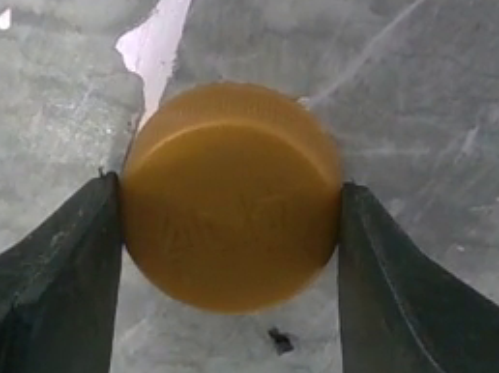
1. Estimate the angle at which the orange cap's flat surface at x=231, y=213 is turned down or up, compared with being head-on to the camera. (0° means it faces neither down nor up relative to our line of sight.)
down by 27 degrees
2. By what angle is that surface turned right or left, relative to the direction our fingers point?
left by 3 degrees
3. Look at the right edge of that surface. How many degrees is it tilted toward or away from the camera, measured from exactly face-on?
toward by 5 degrees
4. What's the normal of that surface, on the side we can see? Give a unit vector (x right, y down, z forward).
[-0.06, 0.42, -0.91]
